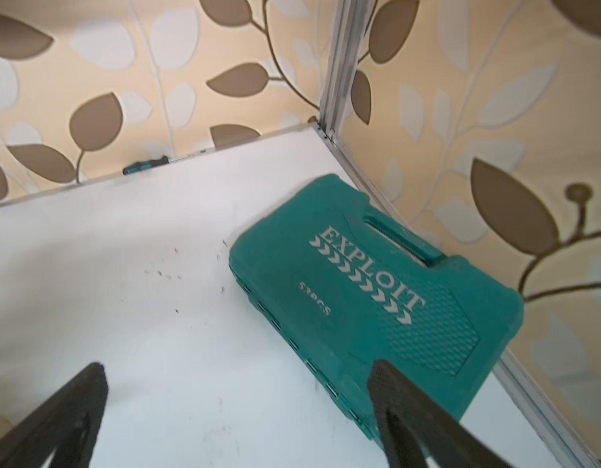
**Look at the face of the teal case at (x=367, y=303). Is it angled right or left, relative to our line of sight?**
right

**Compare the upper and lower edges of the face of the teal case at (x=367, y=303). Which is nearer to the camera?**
lower

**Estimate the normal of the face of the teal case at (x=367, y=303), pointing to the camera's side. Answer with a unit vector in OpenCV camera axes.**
[0.09, -0.56, -0.82]

